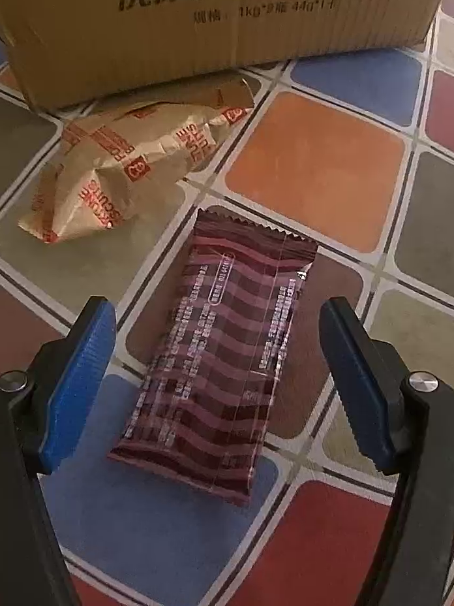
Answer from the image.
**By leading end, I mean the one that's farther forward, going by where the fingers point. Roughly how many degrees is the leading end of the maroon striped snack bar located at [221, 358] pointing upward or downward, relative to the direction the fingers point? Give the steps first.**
Ends: upper [257, 223]; lower [183, 489]
Axis, lower to upper (right, down, forward): [0.25, -0.92, 0.30]
Fingers: [-0.03, -0.50, 0.87]
Result: 43° upward

